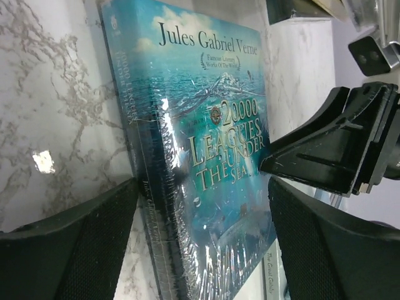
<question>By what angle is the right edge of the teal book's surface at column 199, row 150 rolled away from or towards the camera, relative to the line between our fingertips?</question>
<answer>52° away from the camera</answer>
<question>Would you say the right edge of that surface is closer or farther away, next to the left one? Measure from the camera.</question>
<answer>farther away</answer>
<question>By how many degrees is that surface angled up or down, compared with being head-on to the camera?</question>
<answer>1° down</answer>
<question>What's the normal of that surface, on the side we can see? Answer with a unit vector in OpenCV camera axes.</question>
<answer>[0.77, 0.01, -0.63]</answer>
